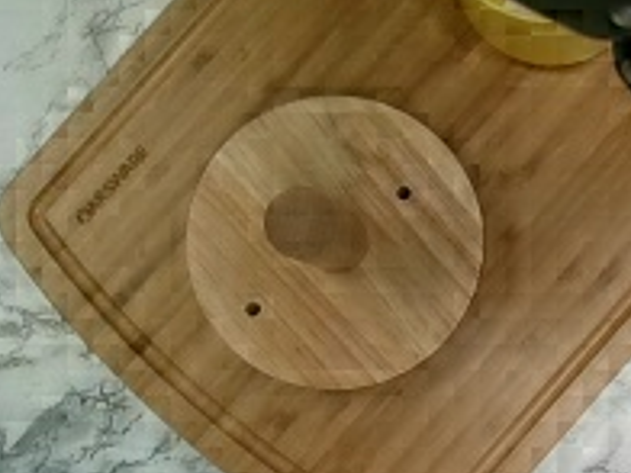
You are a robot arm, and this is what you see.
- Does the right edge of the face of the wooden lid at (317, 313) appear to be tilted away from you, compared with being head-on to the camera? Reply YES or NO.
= NO
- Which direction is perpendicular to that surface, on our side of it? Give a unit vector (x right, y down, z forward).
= [-0.24, -0.12, -0.96]
